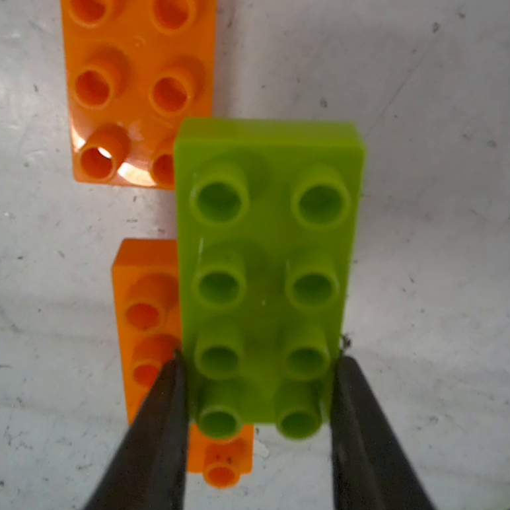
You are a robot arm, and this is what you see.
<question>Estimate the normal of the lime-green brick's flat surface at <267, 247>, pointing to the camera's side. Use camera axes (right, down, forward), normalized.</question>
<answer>[-0.01, 0.56, -0.83]</answer>
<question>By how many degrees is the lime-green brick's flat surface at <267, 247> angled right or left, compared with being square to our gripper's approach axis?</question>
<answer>Right by 1°.</answer>
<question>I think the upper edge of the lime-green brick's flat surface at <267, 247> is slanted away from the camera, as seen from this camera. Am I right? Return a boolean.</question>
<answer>False</answer>
